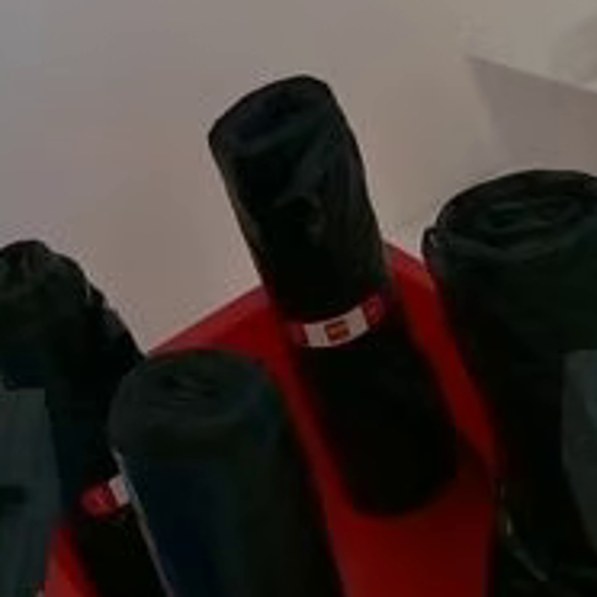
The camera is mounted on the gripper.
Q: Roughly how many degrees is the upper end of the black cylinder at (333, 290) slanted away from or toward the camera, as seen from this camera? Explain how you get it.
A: Ends: upper (259, 88); lower (412, 508)
Axis, lower to upper (right, down, forward): x=-0.29, y=-0.76, z=-0.58
Result: 37° toward
